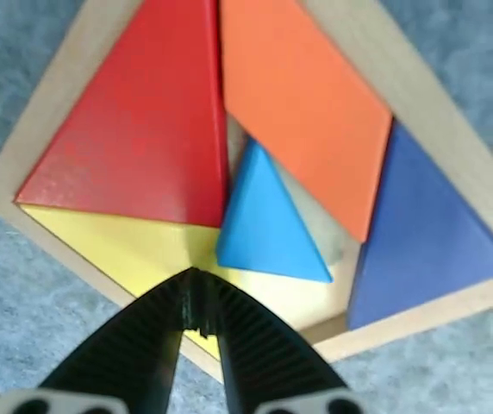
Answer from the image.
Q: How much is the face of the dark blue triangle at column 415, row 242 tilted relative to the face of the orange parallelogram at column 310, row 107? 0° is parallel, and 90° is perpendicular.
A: 2°
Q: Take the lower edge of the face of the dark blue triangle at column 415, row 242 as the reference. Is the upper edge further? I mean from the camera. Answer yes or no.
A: no
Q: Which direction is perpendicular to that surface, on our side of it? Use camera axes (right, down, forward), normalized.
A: x=-0.19, y=0.56, z=-0.80
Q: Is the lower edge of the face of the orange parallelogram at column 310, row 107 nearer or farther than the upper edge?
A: farther
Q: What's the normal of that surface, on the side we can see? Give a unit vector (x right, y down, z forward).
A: x=-0.17, y=0.54, z=-0.82
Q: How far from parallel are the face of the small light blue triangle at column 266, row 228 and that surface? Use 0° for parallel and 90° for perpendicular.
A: 7°
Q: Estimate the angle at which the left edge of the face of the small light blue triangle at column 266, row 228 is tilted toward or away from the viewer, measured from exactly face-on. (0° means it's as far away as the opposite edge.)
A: 0°
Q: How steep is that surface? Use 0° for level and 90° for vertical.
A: 9°
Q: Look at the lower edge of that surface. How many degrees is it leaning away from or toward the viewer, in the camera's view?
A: away by 36°
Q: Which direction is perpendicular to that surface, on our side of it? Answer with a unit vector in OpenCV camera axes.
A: x=-0.04, y=0.54, z=-0.84
